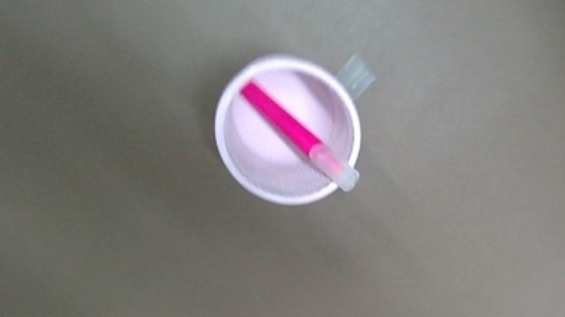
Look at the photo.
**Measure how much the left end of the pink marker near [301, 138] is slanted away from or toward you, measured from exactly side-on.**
away by 14°

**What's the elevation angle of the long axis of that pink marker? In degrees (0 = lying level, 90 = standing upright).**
22°

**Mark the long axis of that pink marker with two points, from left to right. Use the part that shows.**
[243, 86] and [354, 186]

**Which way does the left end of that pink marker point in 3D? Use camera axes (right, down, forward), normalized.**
[-0.72, -0.65, 0.24]

